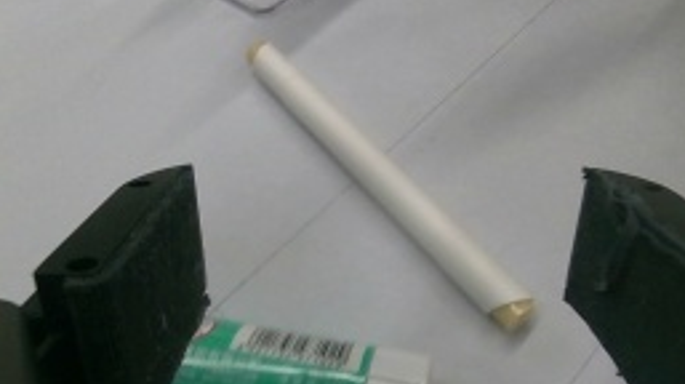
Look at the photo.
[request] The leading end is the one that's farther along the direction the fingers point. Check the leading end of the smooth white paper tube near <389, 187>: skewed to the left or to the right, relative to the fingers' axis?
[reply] left
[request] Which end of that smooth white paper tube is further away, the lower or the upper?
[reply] upper
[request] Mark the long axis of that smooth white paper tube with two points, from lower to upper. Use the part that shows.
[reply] <523, 324> and <251, 47>
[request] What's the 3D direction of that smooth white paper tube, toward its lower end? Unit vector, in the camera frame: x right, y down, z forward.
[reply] x=0.56, y=0.61, z=-0.56
